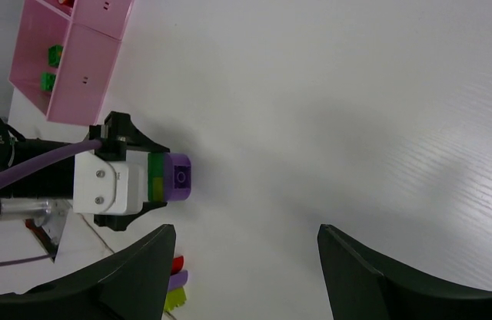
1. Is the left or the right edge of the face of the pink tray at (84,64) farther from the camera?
the right edge
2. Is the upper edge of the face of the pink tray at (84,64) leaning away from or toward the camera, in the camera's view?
toward the camera
